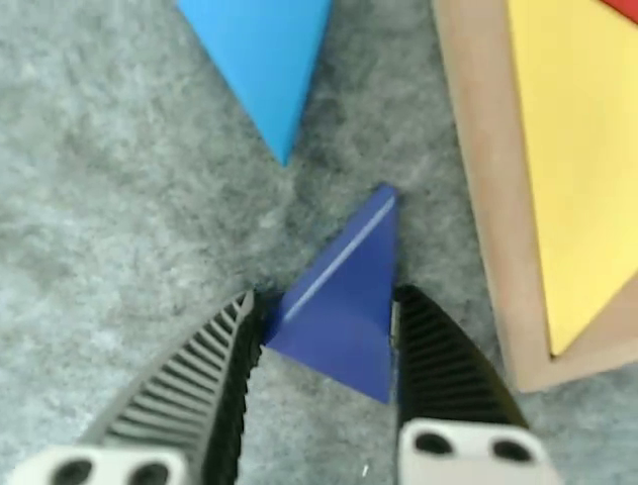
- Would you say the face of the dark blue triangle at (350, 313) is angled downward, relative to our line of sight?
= Yes
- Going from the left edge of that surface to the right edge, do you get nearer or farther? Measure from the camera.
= Farther
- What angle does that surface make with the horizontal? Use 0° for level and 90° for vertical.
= 2°
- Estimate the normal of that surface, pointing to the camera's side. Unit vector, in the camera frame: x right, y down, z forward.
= [0.09, 0.48, -0.87]
